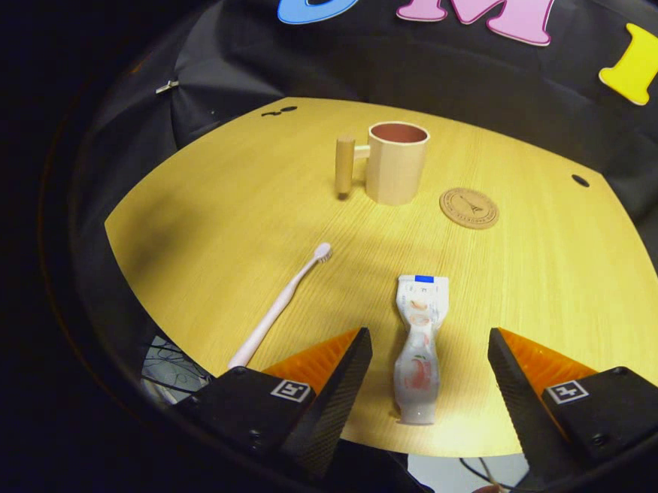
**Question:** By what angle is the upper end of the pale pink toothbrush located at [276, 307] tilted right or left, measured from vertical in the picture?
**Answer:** right by 35°

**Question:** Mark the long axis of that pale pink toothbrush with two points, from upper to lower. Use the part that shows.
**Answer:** [328, 242] and [235, 374]

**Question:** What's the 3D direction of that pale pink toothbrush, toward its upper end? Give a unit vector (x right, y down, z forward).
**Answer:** x=0.54, y=-0.71, z=0.45

